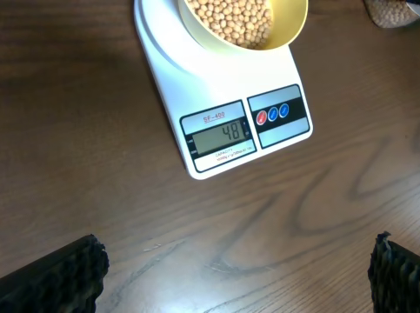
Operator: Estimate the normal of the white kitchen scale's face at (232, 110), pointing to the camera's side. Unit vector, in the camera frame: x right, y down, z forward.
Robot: (0.31, -0.01, -0.95)
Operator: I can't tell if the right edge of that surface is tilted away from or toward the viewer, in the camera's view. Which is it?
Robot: Away.
